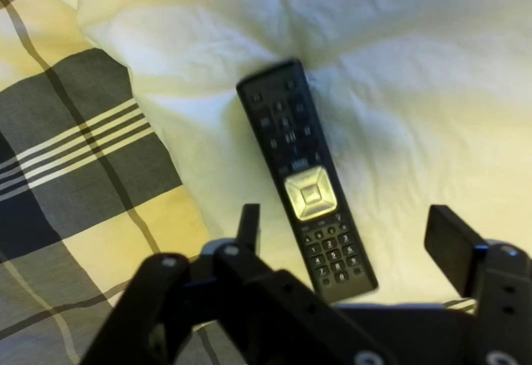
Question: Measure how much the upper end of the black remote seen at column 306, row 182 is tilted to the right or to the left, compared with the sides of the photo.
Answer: To the left by 22°.

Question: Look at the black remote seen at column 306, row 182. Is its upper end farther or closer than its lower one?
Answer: Closer.

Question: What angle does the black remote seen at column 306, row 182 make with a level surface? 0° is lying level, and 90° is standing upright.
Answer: 0°.

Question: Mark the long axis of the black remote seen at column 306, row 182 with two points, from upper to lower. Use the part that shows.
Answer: column 262, row 70 and column 351, row 296

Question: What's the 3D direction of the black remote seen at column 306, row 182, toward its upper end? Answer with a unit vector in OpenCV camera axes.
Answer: x=-0.38, y=-0.89, z=-0.24

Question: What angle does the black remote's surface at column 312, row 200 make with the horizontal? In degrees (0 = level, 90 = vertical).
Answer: 2°.

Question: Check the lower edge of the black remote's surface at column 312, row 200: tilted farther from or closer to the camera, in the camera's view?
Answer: Farther from the camera.

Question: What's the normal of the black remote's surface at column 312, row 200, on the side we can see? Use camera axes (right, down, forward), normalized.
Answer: x=-0.10, y=0.30, z=-0.95

